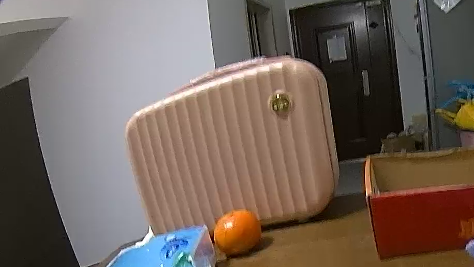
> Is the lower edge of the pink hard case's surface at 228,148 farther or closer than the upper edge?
Farther.
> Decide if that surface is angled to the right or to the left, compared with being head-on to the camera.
To the left.
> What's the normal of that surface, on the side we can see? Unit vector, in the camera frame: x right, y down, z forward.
x=-0.33, y=0.12, z=-0.94
